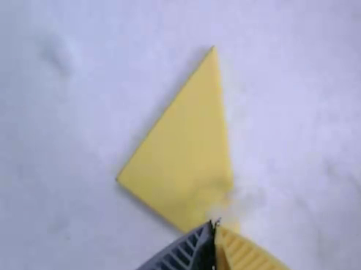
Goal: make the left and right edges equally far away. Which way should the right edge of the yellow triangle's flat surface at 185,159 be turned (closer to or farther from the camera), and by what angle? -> turn it 7 degrees farther from the camera
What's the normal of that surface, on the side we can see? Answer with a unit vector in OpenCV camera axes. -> [-0.14, -0.02, -0.99]
